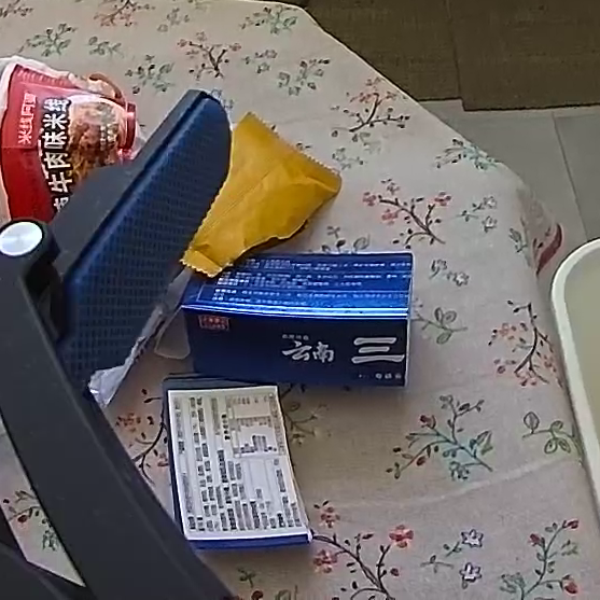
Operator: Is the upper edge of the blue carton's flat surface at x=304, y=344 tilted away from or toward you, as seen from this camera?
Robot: toward
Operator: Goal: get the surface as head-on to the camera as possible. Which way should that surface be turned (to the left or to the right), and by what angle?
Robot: turn it right by 6 deg
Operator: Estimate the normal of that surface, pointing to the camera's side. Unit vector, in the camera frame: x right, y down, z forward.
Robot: [-0.10, 0.48, -0.87]
